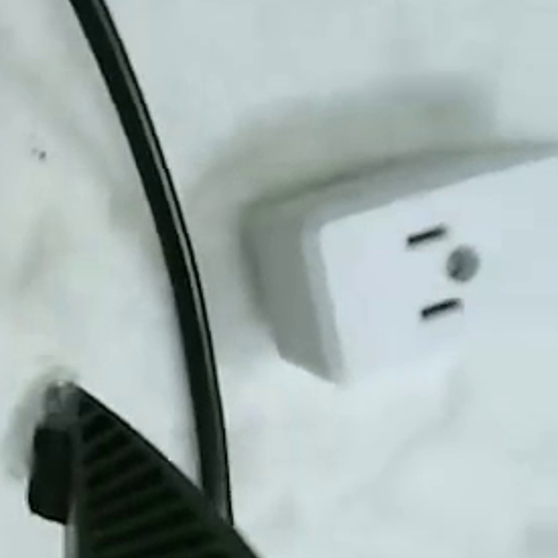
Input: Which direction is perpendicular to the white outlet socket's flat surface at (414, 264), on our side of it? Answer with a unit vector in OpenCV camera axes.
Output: x=0.46, y=0.15, z=-0.87
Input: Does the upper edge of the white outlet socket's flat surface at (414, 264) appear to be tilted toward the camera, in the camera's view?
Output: Yes.
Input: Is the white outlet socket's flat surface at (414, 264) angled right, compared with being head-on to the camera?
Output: Yes.
